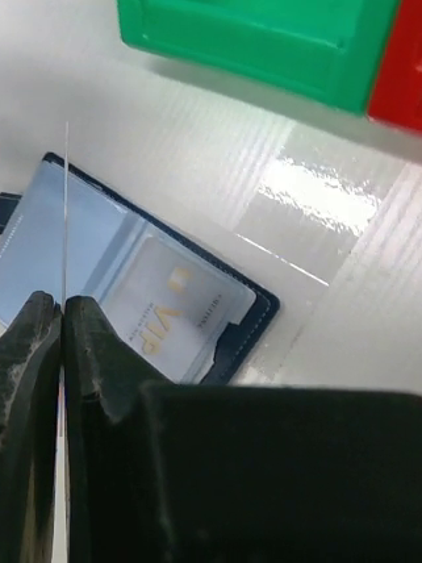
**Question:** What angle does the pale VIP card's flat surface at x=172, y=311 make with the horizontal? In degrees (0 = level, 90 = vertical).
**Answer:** 4°.

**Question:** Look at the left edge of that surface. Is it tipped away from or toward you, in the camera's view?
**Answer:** Away from me.

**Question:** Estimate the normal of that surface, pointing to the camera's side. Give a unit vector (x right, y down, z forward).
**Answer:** [-0.24, -0.10, -0.97]

